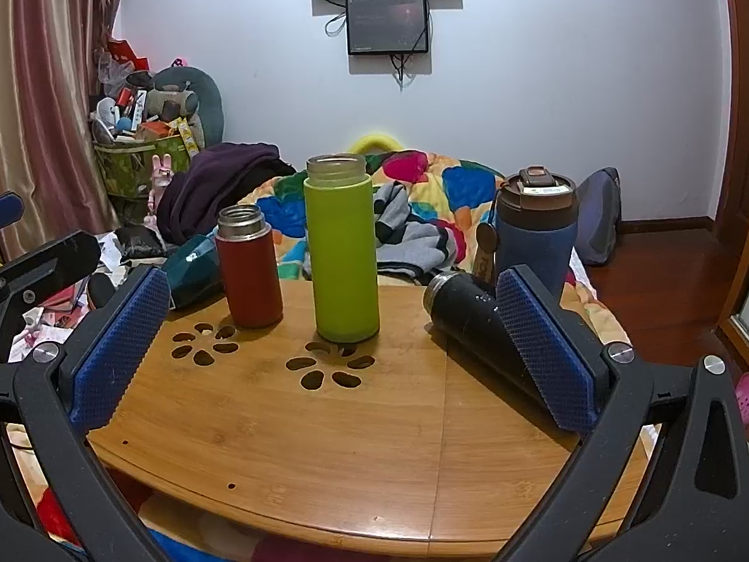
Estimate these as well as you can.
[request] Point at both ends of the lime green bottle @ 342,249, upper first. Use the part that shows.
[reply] 335,154 and 348,343
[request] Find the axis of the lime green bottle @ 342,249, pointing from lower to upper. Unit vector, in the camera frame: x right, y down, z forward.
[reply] x=-0.04, y=-0.88, z=-0.47
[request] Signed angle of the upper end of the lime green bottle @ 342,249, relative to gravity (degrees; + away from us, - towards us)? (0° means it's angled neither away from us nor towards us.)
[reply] 2
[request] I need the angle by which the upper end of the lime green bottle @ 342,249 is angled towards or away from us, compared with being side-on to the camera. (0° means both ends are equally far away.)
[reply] Towards by 24°.
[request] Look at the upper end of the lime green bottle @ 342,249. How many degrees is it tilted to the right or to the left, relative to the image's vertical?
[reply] Left by 4°.
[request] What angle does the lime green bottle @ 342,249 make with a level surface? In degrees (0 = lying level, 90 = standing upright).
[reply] 88°.
